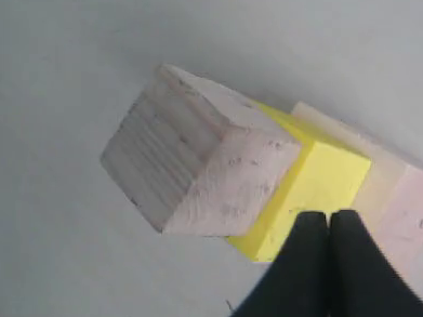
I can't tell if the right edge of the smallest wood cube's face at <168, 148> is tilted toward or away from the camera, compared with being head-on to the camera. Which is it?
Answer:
Toward.
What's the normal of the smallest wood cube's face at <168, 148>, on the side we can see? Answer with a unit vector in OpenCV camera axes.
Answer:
(-0.63, -0.19, -0.75)
